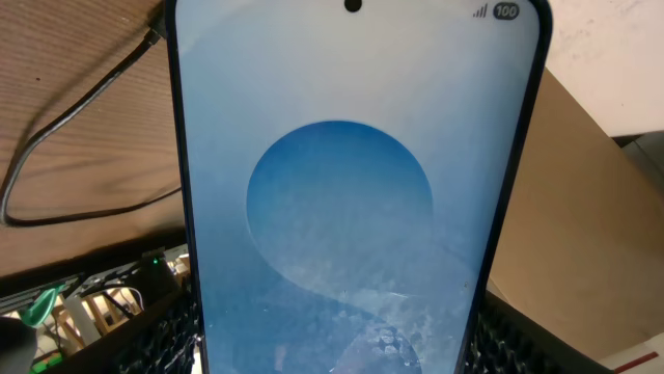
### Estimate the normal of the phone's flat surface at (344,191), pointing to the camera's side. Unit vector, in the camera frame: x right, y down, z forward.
[-0.07, 0.33, -0.94]

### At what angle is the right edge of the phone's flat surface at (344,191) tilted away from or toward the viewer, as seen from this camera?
2 degrees toward

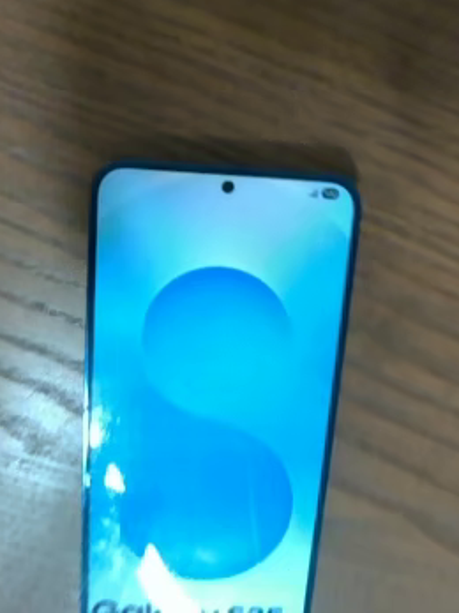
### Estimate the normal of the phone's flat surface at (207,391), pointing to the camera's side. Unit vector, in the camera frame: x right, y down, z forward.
[0.06, 0.23, -0.97]

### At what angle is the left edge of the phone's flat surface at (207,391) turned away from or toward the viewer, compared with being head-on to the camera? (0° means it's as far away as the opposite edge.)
1 degree toward

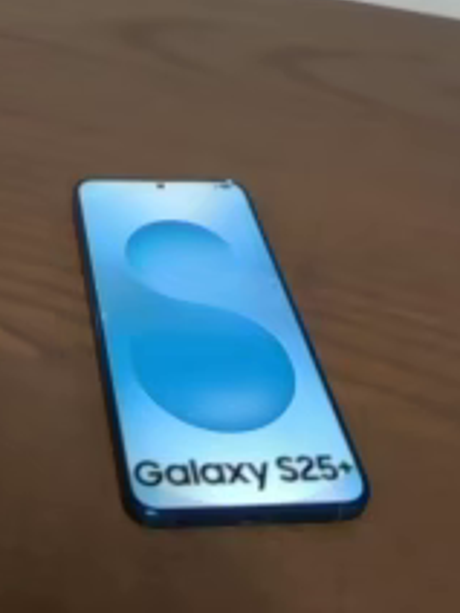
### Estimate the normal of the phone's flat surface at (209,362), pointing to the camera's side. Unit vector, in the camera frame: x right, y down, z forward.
[0.20, -0.71, -0.67]

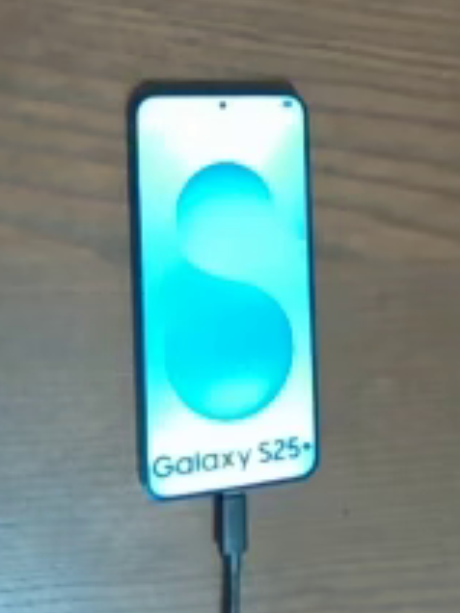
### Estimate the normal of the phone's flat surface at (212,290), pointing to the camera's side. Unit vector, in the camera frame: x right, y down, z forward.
[0.38, 0.12, -0.92]

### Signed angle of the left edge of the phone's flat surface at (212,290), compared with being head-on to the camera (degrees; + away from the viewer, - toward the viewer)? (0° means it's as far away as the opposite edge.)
-22

